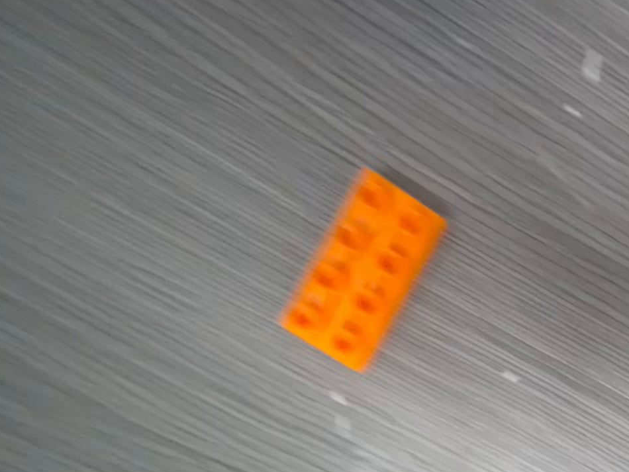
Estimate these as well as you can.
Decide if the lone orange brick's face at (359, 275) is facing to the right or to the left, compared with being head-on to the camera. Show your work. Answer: Normal (right, down, forward): (-0.38, -0.17, -0.91)
Result: Left
